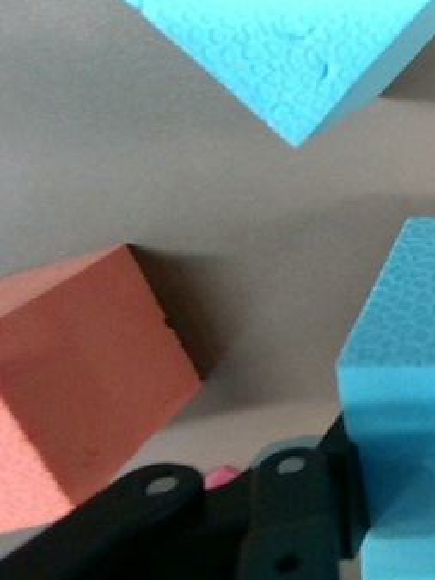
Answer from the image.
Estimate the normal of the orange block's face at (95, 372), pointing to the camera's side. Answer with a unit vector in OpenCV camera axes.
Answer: x=0.77, y=-0.28, z=-0.57
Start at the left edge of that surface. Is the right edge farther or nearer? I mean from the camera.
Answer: farther
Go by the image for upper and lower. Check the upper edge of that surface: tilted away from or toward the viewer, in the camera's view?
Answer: away from the viewer
